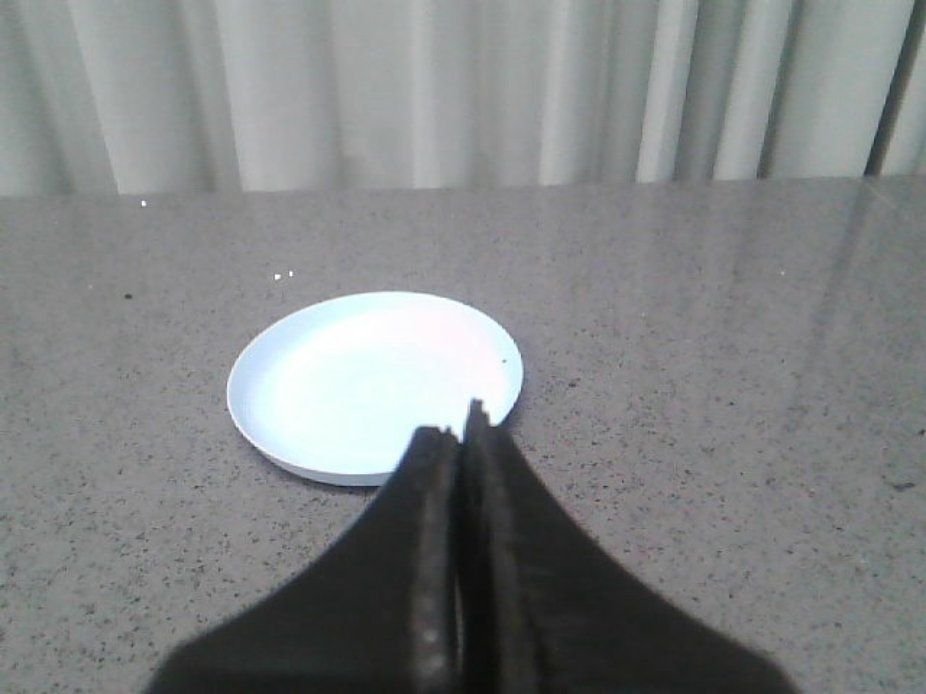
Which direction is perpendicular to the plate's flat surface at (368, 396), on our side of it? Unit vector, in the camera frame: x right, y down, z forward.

(-0.01, -0.81, -0.59)

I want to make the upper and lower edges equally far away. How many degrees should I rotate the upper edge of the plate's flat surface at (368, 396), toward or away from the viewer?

turn it 50 degrees toward the viewer

